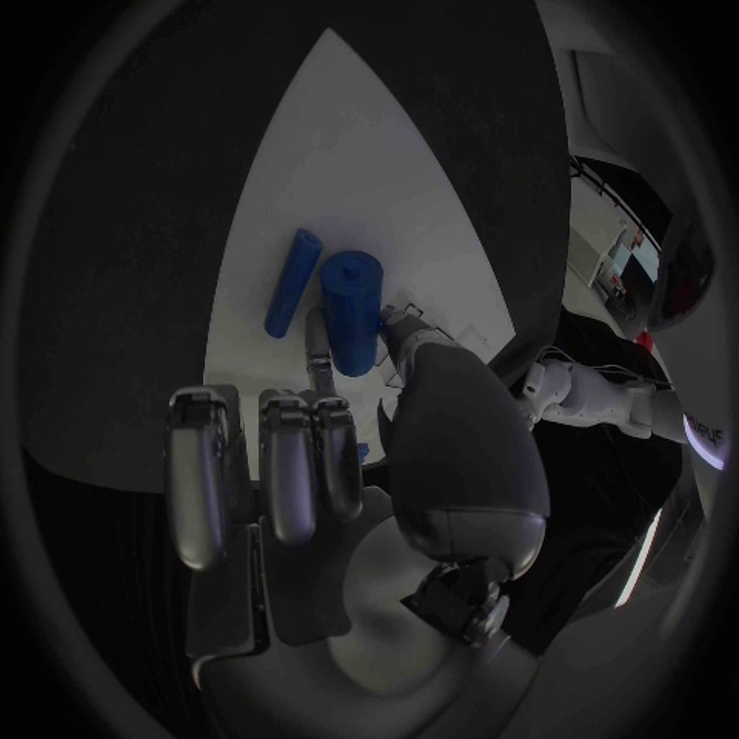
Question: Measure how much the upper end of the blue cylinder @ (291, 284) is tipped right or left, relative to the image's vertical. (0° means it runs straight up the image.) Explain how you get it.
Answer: Ends: upper (312, 234); lower (272, 336)
Result: 21° right

